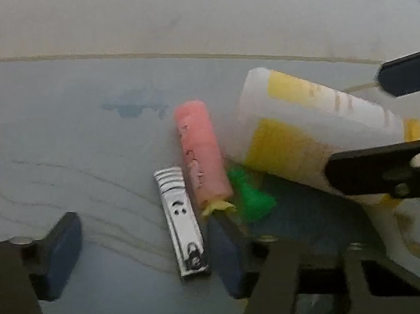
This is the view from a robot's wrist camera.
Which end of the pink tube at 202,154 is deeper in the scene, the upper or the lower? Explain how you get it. Ends: upper 187,101; lower 215,206
Axis, lower to upper (right, down, forward): [-0.22, -0.79, 0.57]
Result: The upper end.
